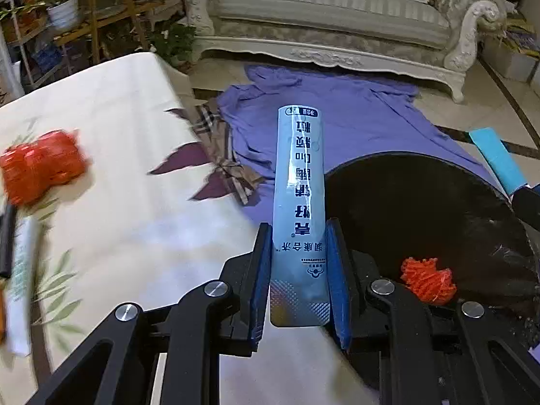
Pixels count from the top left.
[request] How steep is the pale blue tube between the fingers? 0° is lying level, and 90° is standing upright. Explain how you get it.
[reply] Ends: lower [298, 326]; upper [300, 105]
Axis, upper to lower (right, down, forward): x=-0.03, y=0.99, z=-0.11
Up: x=-0.02, y=-0.61, z=-0.80
Result: 31°
